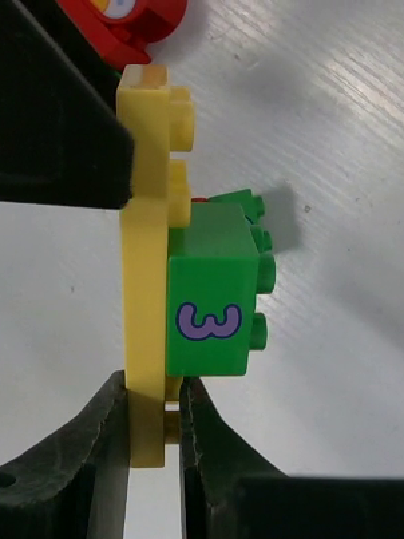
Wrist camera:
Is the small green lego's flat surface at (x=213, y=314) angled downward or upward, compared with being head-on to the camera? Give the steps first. Normal (right, down, forward): (0.01, 0.38, -0.93)
Result: Down
